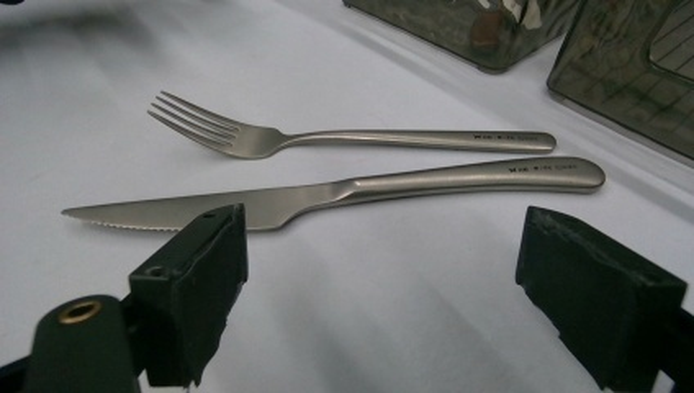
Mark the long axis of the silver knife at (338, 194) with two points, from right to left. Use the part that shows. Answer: (603, 163) and (64, 226)
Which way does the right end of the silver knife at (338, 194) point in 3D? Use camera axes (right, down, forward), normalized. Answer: [0.99, -0.12, 0.01]
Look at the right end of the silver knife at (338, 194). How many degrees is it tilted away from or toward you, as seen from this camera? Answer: 2° toward.
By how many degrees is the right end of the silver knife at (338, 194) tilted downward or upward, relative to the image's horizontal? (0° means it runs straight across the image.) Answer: 7° up.
